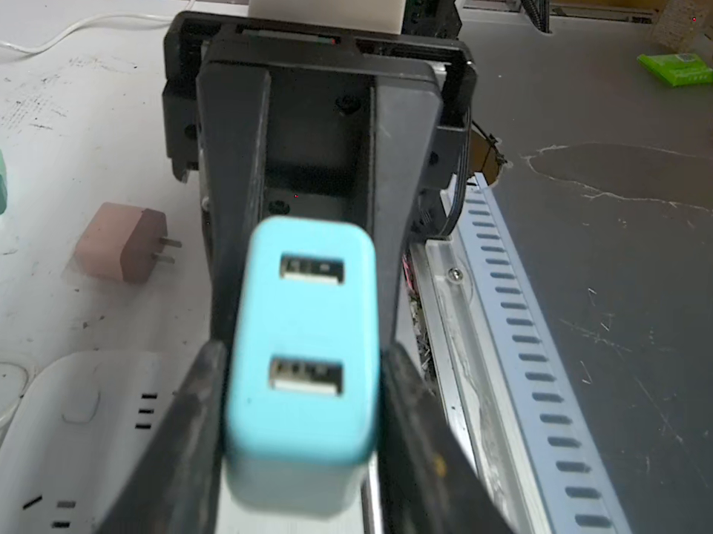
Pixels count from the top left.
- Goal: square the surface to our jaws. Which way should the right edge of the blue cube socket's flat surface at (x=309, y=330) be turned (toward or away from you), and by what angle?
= Turn it toward me by 3 deg
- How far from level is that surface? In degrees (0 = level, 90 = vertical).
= 14 deg
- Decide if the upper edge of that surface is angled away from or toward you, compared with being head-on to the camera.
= Away
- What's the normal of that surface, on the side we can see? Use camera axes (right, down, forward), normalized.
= (0.15, -0.39, -0.91)
